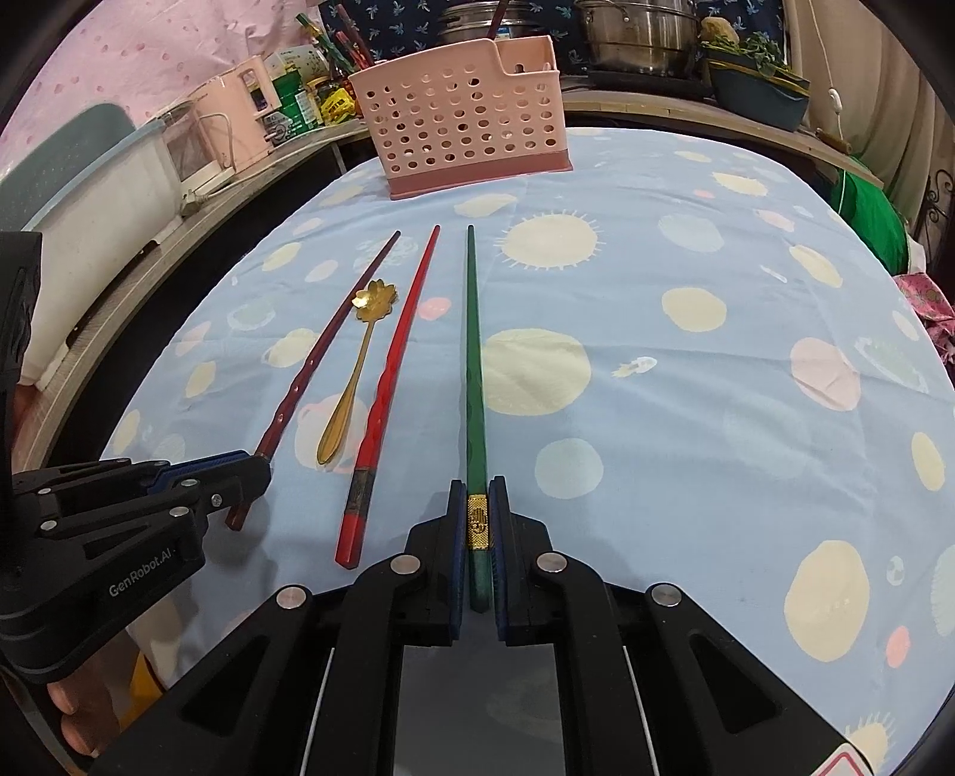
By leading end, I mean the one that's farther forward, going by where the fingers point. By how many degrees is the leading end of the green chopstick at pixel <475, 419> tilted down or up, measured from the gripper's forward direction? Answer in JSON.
{"direction": "up", "degrees": 34}

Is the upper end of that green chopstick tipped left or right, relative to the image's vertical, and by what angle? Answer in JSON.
{"direction": "left", "degrees": 2}

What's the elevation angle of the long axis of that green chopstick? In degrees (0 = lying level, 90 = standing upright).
4°

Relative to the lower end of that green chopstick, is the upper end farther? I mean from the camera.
yep

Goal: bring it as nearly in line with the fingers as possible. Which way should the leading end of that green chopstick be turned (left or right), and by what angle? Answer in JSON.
{"turn": "right", "degrees": 2}

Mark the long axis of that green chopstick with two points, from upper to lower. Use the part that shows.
<470, 225> and <481, 612>

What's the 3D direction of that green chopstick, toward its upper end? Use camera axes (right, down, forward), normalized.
[-0.03, -0.73, 0.69]

